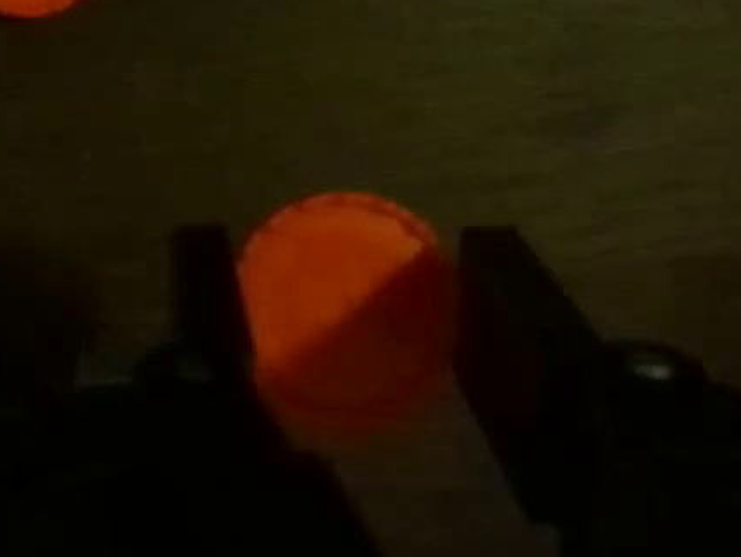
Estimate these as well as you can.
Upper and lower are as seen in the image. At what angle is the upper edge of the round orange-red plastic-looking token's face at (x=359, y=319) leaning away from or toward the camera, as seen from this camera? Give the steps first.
Normal (right, down, forward): x=0.22, y=0.07, z=-0.97
Result: 6° toward
